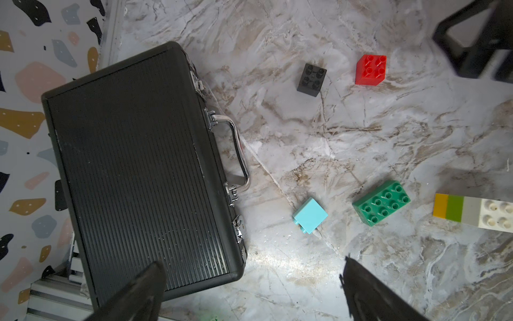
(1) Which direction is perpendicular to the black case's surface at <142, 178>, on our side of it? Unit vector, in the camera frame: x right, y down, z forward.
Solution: x=-0.05, y=-0.06, z=-1.00
